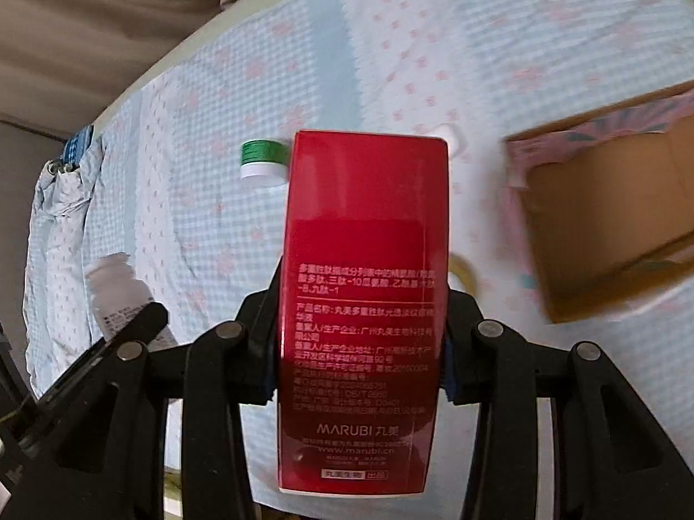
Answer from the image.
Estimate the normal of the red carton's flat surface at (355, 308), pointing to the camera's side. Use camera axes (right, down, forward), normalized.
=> x=-0.03, y=-0.01, z=-1.00
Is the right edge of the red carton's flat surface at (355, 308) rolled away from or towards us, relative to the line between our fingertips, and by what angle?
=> Towards us by 1°.
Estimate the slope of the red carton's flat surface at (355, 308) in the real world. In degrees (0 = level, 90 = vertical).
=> 25°.
